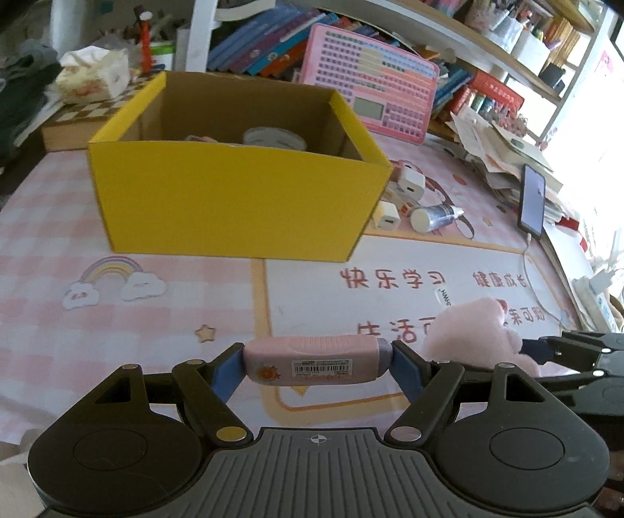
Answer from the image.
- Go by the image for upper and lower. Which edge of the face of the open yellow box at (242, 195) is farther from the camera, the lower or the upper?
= lower
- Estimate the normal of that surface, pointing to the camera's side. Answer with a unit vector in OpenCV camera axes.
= [0.15, 0.76, -0.63]
